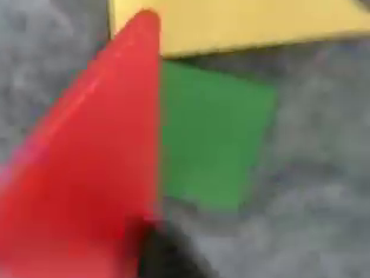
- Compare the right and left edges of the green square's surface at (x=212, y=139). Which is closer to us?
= the left edge
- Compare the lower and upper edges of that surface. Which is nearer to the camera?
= the upper edge
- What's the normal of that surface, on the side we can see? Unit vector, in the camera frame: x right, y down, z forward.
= x=0.32, y=0.25, z=-0.91
